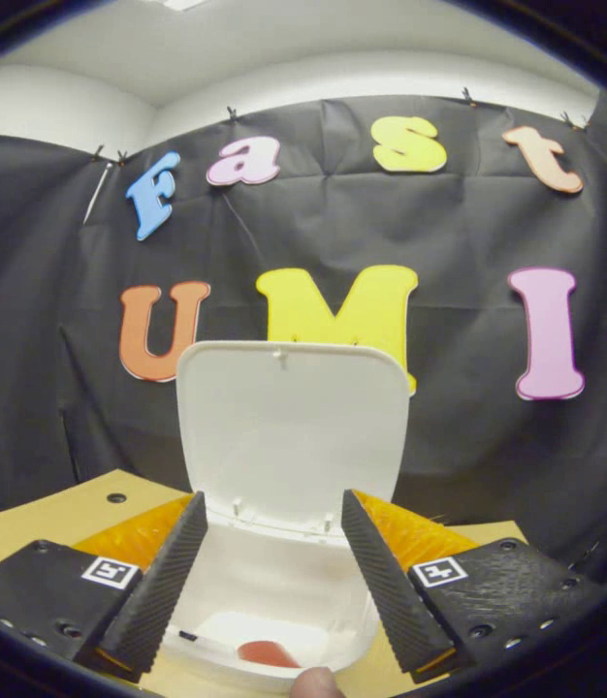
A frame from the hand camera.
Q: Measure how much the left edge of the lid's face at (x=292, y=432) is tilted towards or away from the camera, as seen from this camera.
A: 17° away
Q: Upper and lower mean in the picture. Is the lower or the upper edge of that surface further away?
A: Lower
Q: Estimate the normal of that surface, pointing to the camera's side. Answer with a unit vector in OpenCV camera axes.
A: (-0.23, 0.09, -0.97)
